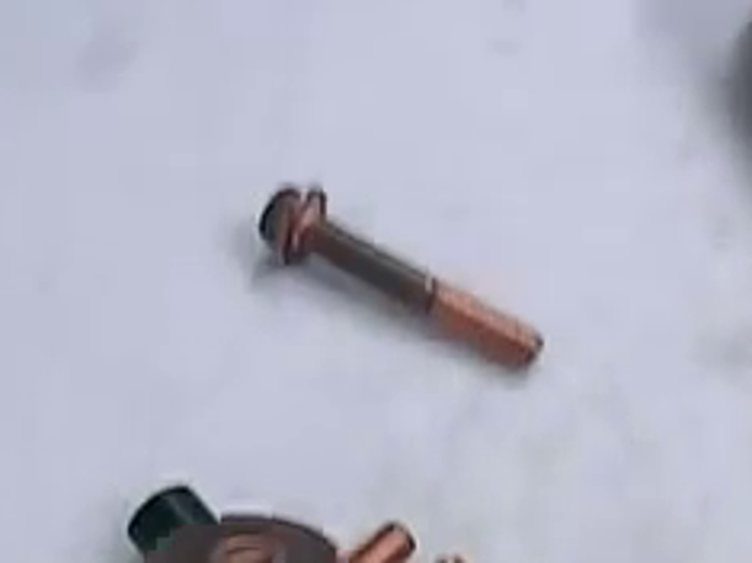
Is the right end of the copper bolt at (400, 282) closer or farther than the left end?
Closer
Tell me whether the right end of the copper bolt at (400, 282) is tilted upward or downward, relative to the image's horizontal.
Down
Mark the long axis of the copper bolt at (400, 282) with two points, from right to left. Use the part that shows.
(537, 356) and (264, 208)
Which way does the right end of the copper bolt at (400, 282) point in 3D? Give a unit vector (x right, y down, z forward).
x=0.84, y=0.46, z=-0.29
